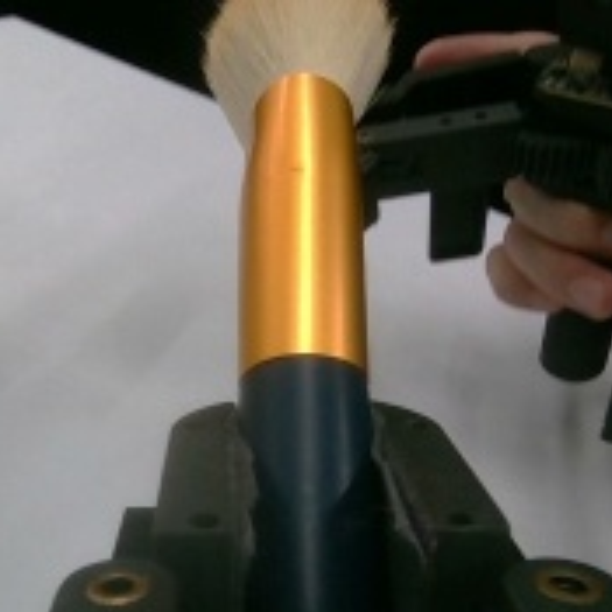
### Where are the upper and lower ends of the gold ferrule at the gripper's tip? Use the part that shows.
x=308, y=74 and x=301, y=367

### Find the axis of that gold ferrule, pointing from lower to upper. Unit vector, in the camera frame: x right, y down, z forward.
x=0.01, y=-0.84, z=0.54

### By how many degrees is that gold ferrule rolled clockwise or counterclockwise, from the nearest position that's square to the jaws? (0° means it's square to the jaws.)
5° clockwise

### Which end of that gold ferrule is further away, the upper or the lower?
upper

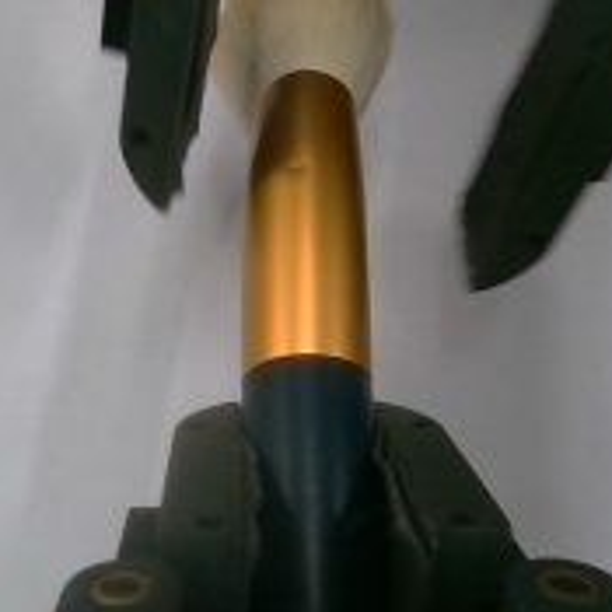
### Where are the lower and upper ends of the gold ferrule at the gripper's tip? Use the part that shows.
x=308, y=369 and x=309, y=71

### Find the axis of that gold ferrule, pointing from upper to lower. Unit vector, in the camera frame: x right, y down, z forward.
x=0.00, y=0.90, z=-0.44

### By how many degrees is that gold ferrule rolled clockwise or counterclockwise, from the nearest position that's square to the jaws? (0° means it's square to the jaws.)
3° clockwise

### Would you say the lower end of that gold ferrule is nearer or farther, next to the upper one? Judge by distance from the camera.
nearer

